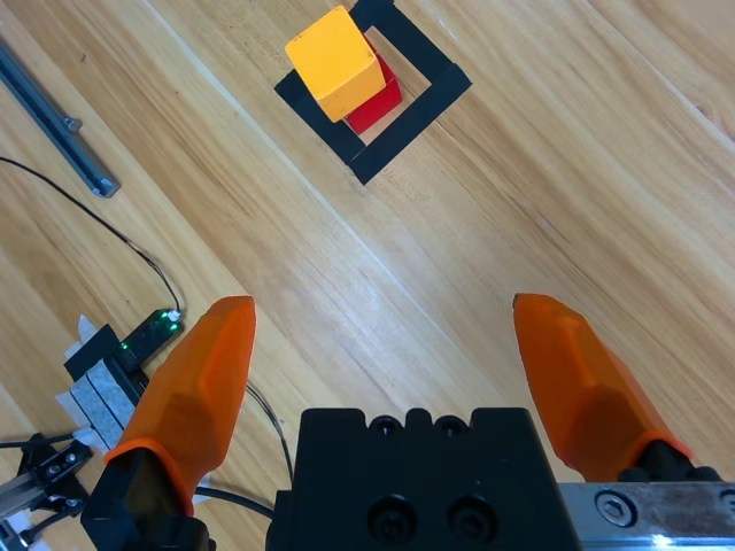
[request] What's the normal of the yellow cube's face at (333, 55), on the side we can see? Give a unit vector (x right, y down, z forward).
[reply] x=-0.18, y=0.01, z=-0.98
